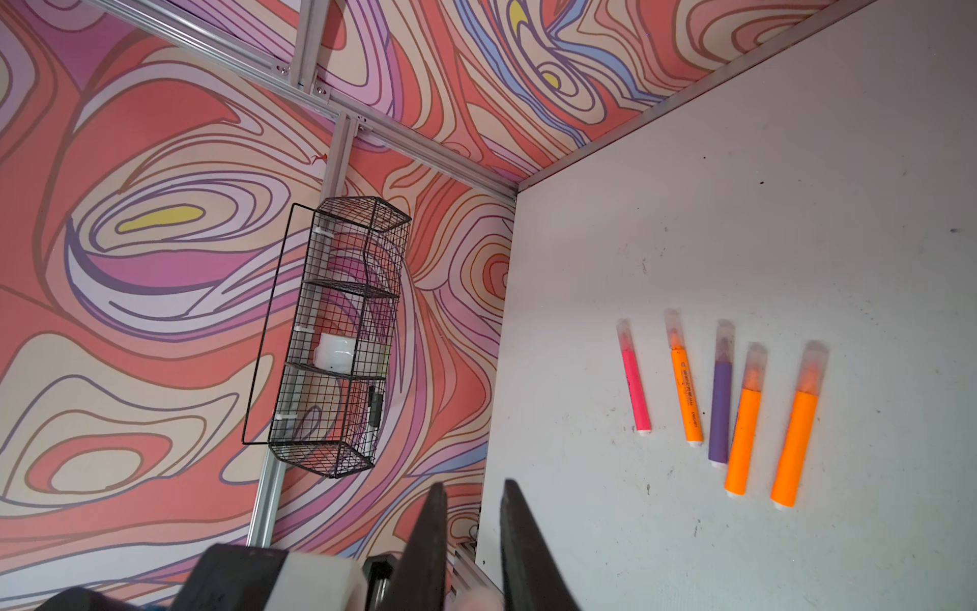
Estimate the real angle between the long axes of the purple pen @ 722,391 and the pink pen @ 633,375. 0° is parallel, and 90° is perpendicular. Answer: 20°.
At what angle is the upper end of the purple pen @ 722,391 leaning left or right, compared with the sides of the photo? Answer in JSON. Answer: {"direction": "right", "degrees": 4}
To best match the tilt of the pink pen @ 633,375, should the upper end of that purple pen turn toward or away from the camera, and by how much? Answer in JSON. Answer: {"turn": "away", "degrees": 8}
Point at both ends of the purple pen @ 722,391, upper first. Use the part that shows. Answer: 726,320 and 717,467
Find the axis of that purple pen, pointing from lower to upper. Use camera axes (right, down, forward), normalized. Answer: (0.16, -0.98, 0.14)
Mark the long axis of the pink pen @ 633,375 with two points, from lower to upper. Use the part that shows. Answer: 645,435 and 621,320
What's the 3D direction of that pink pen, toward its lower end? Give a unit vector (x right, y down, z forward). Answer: (0.03, 0.90, -0.42)
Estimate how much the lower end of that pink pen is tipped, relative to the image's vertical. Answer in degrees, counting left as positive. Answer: -11
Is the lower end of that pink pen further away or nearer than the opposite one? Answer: Nearer.
